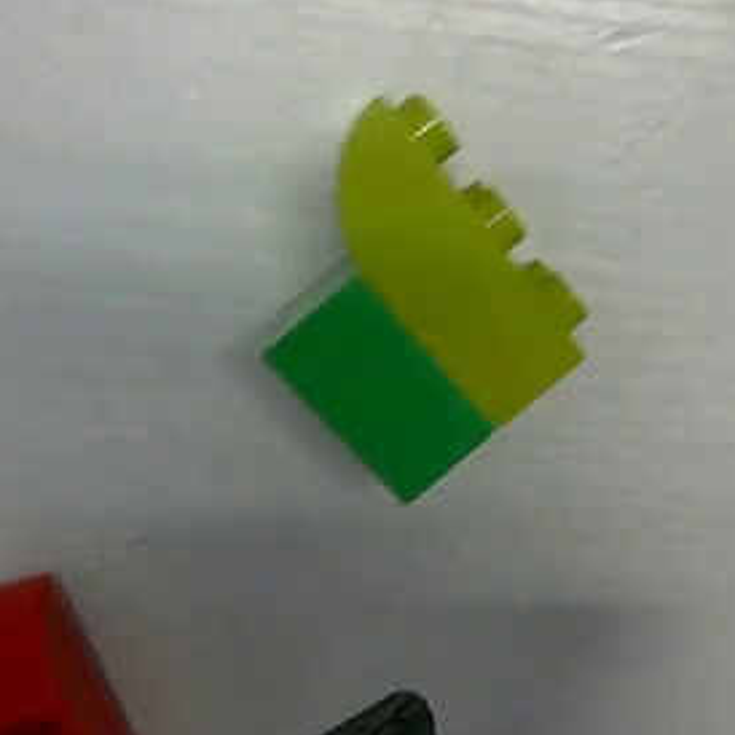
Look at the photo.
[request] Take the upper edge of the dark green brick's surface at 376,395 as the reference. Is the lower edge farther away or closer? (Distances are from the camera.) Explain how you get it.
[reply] Normal (right, down, forward): (-0.01, 0.21, -0.98)
Result: farther away
